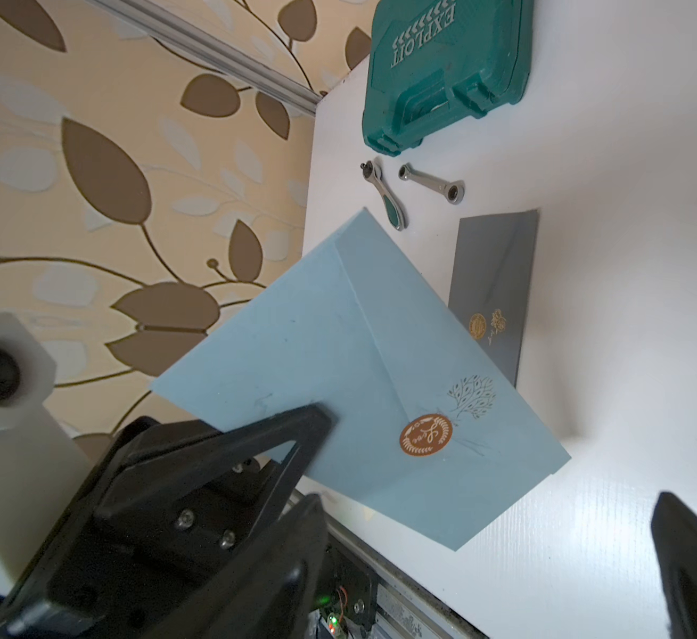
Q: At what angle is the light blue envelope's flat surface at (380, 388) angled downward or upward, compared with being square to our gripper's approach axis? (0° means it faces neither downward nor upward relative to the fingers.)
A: down by 3 degrees
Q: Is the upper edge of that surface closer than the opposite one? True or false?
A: true
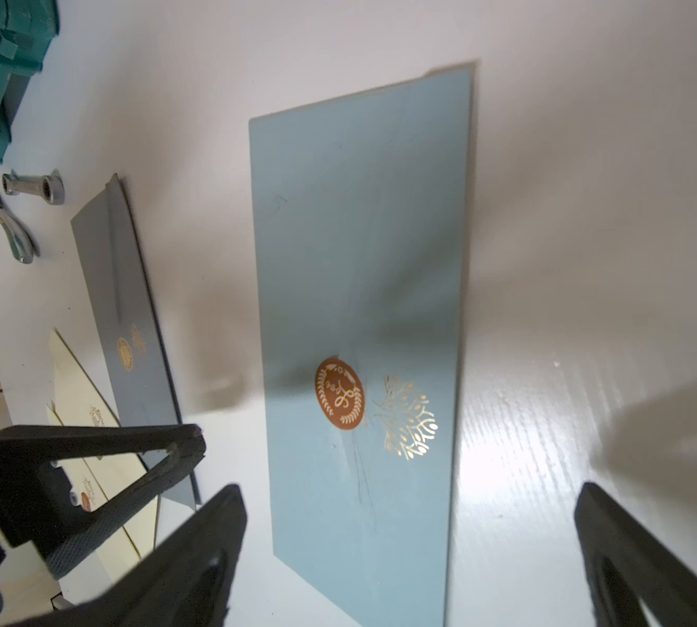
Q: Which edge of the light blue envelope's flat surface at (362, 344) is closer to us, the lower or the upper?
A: upper
